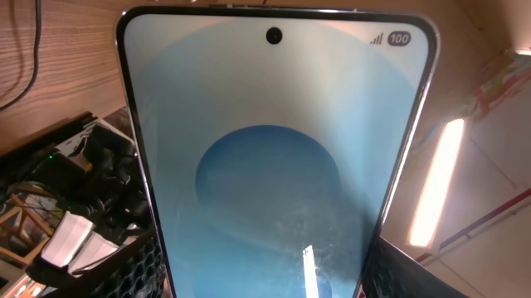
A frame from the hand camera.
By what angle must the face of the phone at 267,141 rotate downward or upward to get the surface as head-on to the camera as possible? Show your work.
Normal (right, down, forward): (-0.02, 0.41, -0.91)
Result: Turn it upward by 22 degrees
